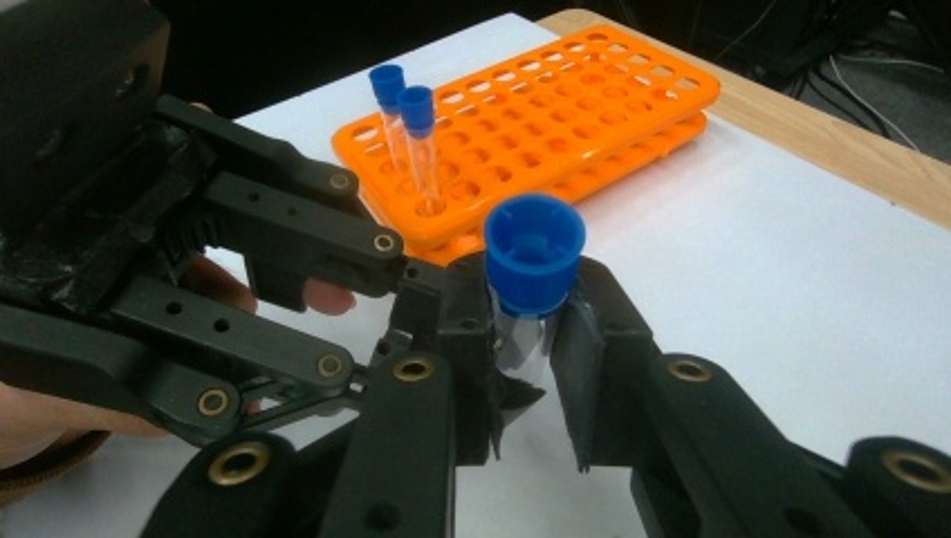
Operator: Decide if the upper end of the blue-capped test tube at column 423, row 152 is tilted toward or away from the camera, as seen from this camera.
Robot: toward
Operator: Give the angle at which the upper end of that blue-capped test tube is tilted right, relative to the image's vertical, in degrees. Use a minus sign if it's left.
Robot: -9
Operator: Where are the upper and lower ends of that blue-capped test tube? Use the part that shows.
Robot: column 412, row 86 and column 432, row 214
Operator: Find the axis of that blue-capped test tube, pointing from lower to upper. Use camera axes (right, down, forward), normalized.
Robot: (-0.03, -0.59, -0.81)
